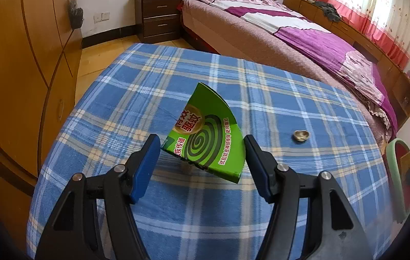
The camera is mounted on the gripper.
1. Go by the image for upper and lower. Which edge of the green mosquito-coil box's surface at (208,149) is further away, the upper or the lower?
The upper edge
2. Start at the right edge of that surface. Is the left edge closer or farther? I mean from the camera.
Farther
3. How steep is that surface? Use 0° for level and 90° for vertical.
19°
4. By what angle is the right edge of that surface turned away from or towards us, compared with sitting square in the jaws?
11° towards us
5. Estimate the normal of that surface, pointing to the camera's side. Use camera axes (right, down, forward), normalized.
x=-0.17, y=-0.53, z=-0.83
